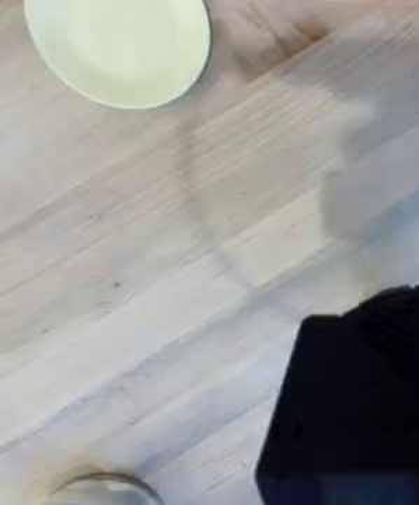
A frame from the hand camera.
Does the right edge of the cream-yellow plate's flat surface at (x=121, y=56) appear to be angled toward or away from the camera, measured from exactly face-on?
Toward the camera
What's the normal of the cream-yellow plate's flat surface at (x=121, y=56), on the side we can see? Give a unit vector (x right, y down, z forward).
(-0.23, 0.26, -0.94)
